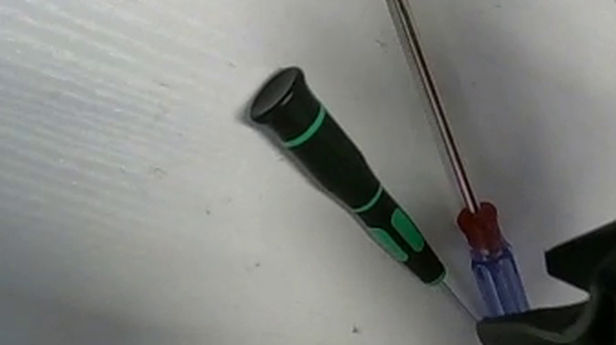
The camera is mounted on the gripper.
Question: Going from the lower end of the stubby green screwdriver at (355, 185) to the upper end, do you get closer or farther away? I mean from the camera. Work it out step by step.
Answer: Ends: upper (264, 84); lower (441, 280)
Axis, lower to upper (right, down, forward): [-0.60, -0.60, -0.53]
Result: closer

